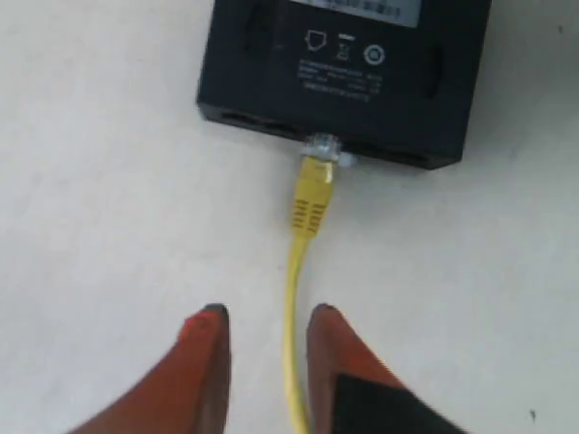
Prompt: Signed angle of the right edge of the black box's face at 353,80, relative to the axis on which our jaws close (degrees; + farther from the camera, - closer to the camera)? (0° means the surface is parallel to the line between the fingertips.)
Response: 0

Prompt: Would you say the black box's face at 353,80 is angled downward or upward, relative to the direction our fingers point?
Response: upward

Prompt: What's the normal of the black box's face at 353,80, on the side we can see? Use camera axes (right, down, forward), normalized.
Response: x=0.04, y=0.02, z=-1.00

